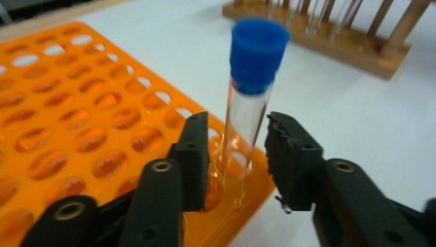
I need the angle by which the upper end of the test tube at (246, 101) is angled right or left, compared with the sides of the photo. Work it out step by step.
Ends: upper (262, 19); lower (231, 177)
Result: 11° right
